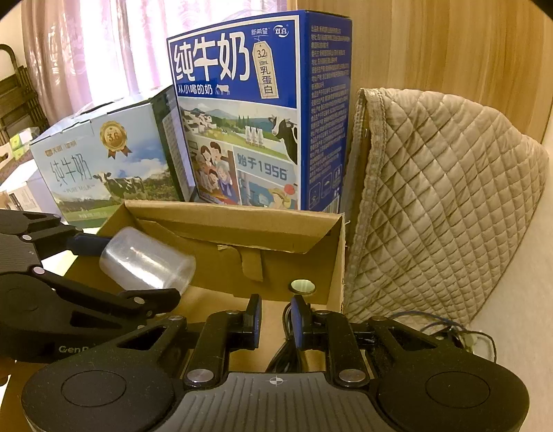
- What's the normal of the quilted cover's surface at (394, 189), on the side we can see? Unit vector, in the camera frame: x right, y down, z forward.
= x=-0.06, y=0.51, z=-0.86
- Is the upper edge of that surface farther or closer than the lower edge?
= Closer.
